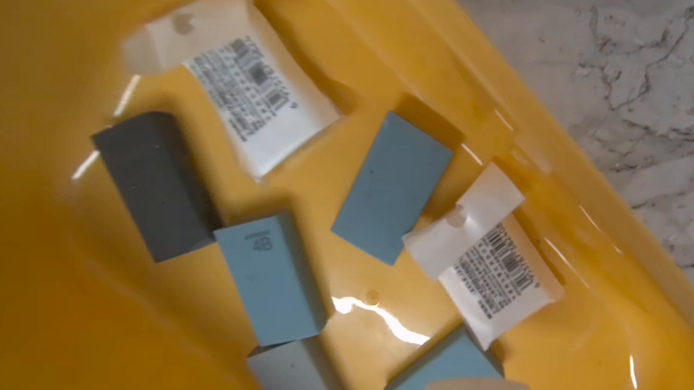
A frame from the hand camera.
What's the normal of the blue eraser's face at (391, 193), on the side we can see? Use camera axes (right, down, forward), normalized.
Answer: [-0.25, 0.17, -0.95]
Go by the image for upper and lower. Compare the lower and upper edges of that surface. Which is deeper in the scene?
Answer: lower
